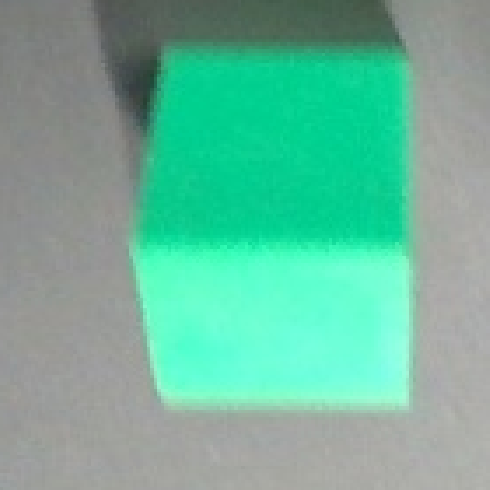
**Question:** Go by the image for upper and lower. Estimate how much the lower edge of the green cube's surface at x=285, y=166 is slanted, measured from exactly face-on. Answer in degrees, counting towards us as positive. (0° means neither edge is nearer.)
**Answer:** 44

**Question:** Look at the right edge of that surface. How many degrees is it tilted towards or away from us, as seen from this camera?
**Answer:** 0°

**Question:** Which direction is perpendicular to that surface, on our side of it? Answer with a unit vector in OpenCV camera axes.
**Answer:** x=-0.01, y=-0.65, z=-0.76

